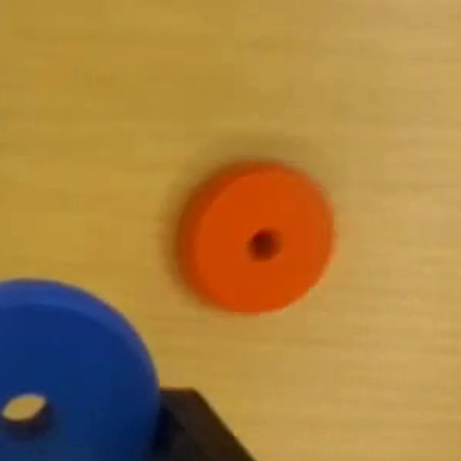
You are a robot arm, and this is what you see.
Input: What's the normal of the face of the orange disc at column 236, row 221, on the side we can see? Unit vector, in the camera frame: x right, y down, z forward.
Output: (0.33, 0.16, -0.93)
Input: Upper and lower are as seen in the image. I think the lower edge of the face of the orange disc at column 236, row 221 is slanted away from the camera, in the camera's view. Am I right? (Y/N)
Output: Y
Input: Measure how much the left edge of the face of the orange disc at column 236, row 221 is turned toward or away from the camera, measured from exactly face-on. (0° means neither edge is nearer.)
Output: toward by 20°
